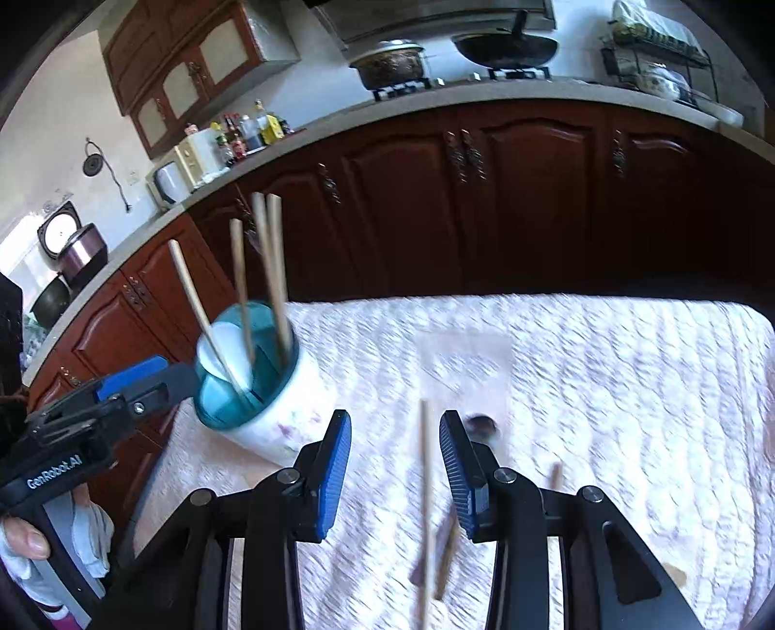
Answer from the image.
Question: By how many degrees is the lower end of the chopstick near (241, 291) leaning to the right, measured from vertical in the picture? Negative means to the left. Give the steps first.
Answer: Ends: lower (252, 365); upper (236, 217)
Result: 6

